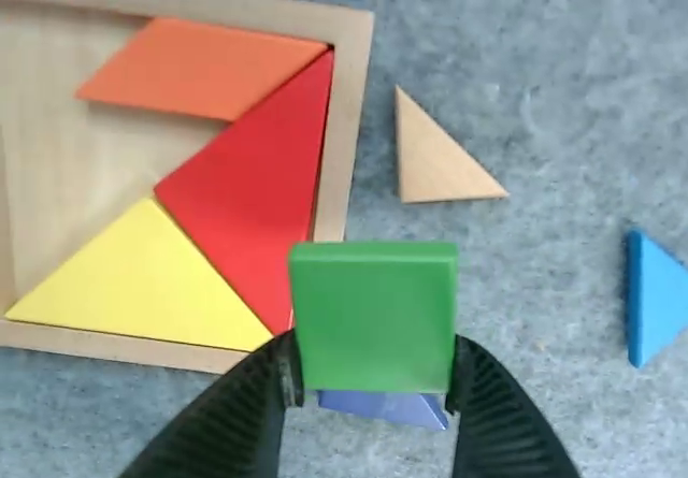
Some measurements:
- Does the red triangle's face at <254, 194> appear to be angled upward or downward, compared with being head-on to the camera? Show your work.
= Normal (right, down, forward): (-0.02, 0.26, -0.96)
Result: Downward
